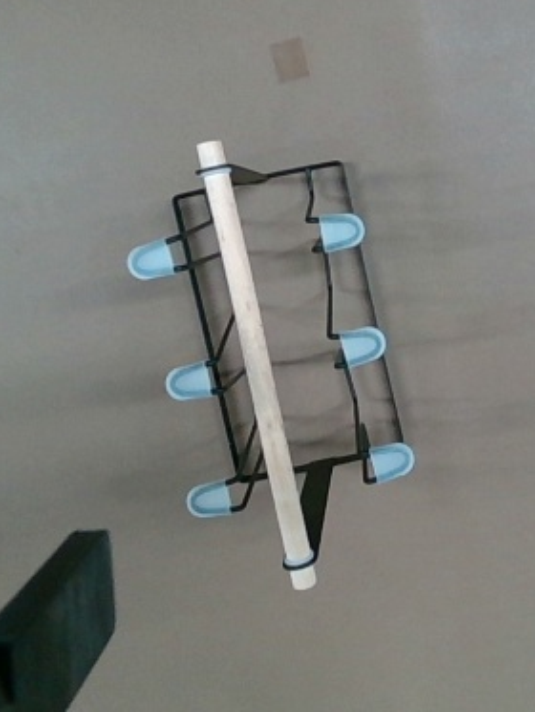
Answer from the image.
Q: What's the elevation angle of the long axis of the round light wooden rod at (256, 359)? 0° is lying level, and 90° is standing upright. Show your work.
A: Ends: upper (210, 141); lower (306, 588)
Axis, lower to upper (right, down, forward): x=-0.21, y=-0.96, z=-0.16
Up: x=-0.13, y=0.20, z=-0.97
Result: 0 degrees
